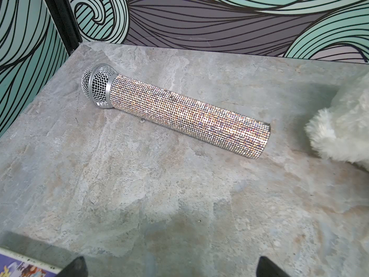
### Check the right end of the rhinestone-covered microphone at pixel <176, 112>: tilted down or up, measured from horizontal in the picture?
down

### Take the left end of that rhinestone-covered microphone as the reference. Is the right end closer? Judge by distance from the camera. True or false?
true

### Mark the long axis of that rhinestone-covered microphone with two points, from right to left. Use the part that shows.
<267, 143> and <81, 79>

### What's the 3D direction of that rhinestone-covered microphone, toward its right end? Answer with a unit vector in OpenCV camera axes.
x=0.93, y=0.33, z=-0.16

